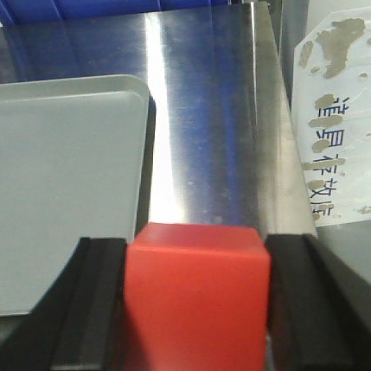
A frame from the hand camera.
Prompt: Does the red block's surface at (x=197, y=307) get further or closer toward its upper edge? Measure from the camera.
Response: closer

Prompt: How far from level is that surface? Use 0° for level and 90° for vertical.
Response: 46°

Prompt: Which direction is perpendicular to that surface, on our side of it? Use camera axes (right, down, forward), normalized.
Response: x=-0.02, y=0.13, z=-0.99

